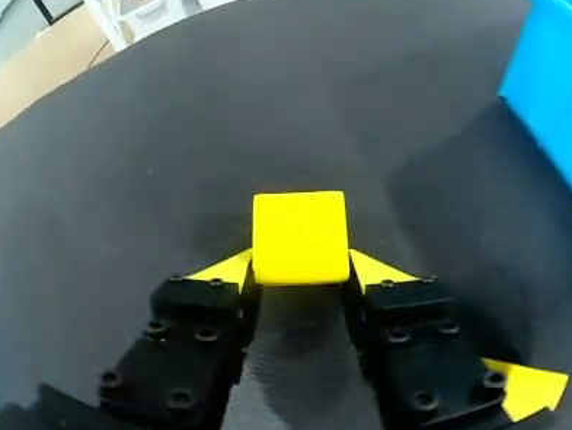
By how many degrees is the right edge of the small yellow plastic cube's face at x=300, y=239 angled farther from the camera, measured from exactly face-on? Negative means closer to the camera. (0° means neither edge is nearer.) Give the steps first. Normal (right, down, forward): x=-0.13, y=-0.15, z=-0.98
Result: -5
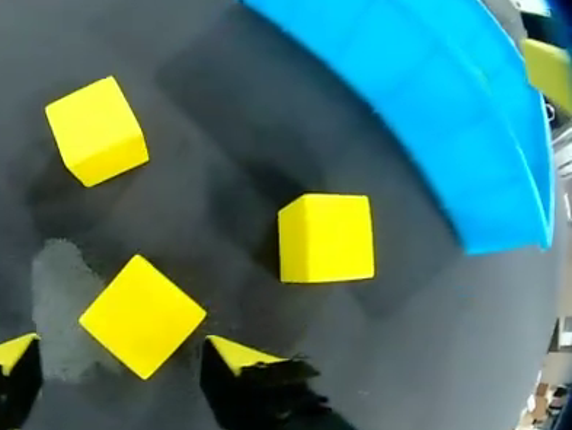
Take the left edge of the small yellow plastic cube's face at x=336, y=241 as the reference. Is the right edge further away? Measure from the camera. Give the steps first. Normal (right, down, forward): x=0.36, y=-0.19, z=-0.91
Result: yes
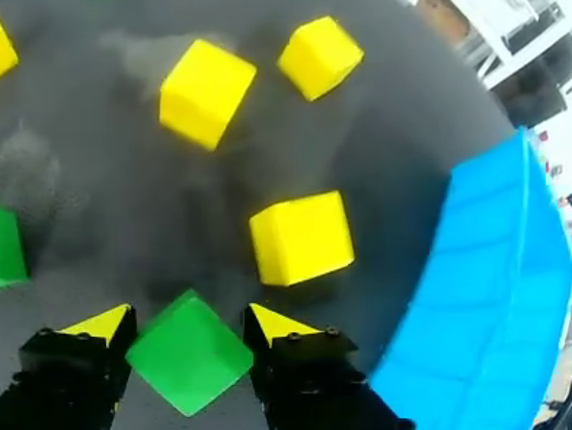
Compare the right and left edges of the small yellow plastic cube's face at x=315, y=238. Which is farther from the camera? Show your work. Normal (right, down, forward): x=0.36, y=-0.15, z=-0.92
Result: right
